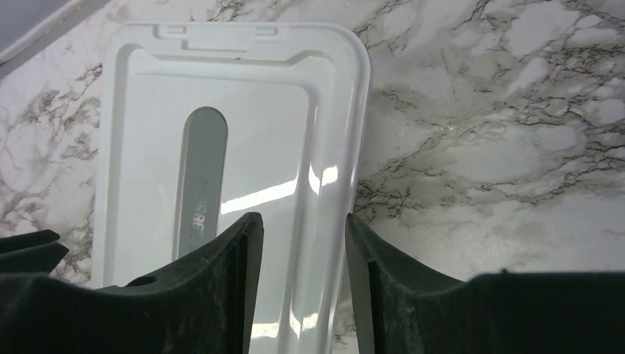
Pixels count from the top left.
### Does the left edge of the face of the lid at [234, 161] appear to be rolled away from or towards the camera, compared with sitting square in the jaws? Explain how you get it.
Normal (right, down, forward): x=-0.31, y=0.05, z=-0.95
Line between the fingertips: x=1.00, y=-0.01, z=-0.01
Result: Away from the camera.

